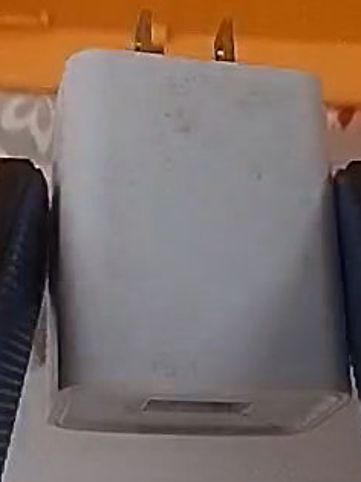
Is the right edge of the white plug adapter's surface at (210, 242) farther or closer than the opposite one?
farther
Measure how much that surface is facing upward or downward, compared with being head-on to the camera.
up by 4 degrees
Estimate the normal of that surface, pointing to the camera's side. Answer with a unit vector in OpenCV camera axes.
x=0.12, y=-0.07, z=-0.99
